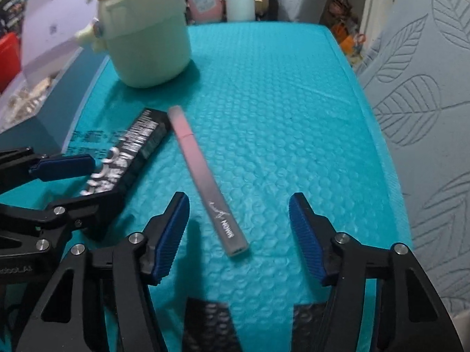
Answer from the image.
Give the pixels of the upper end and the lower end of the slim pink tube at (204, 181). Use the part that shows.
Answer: (172, 106) and (240, 253)
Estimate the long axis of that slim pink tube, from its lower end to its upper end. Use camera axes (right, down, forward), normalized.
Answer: [-0.44, -0.77, 0.47]
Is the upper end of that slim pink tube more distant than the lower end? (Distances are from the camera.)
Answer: yep
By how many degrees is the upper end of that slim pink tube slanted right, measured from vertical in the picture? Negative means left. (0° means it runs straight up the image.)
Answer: -25
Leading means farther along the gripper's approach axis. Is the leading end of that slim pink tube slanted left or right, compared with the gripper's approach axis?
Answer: left
